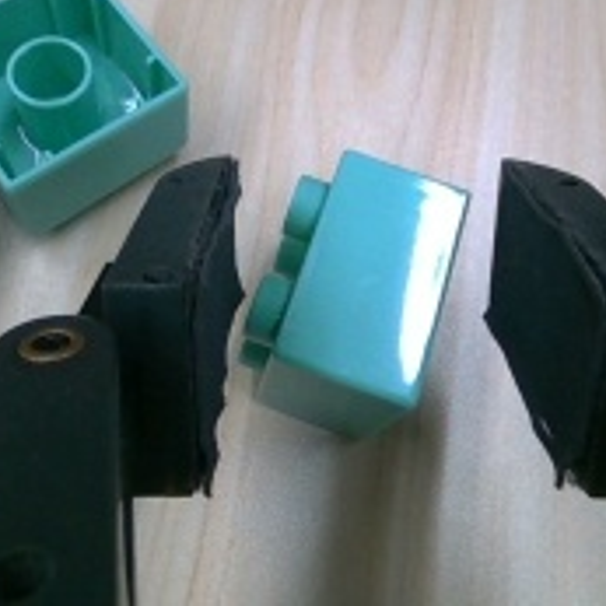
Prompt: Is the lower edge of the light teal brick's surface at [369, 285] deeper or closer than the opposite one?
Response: closer

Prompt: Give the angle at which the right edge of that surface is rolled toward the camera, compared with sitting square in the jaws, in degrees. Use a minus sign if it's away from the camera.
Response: -6

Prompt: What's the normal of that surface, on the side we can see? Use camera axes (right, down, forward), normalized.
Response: x=0.10, y=-0.29, z=-0.95

